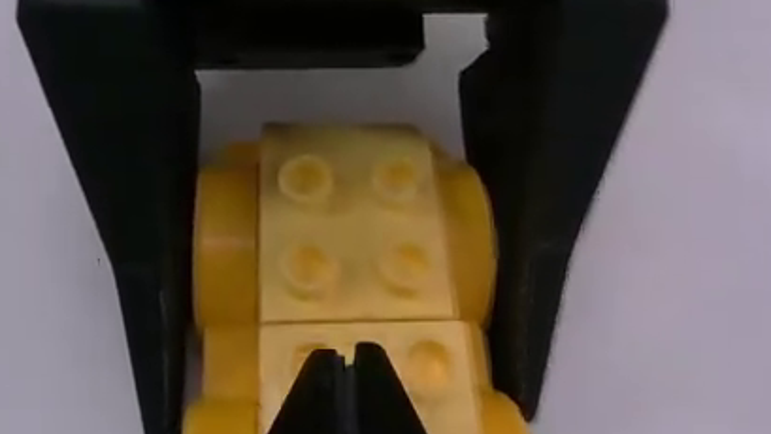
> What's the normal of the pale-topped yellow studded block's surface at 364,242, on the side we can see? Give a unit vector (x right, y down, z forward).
x=0.13, y=-0.43, z=-0.90
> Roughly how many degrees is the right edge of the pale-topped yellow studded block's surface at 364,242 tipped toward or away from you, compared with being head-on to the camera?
6 deg away from me.
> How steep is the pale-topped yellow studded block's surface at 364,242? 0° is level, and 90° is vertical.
5 deg.
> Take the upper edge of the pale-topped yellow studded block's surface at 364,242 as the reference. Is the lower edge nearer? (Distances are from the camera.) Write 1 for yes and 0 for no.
1
